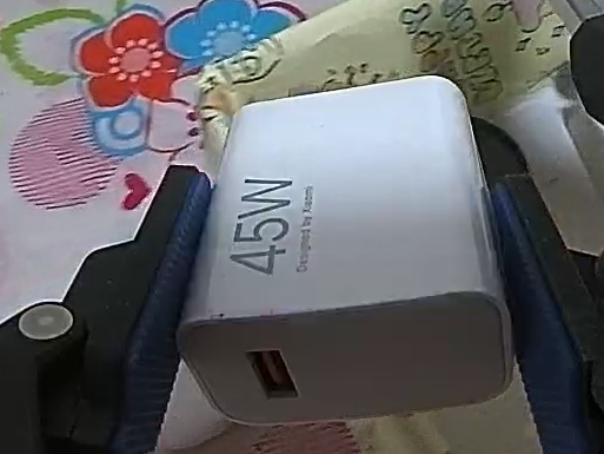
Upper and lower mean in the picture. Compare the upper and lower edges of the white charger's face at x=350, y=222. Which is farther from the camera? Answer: Upper
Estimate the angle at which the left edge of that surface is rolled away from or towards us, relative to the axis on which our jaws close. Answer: 11 degrees away
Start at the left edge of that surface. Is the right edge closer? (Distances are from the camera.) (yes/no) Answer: Yes
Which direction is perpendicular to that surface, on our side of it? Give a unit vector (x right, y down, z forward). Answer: x=-0.20, y=-0.70, z=-0.68
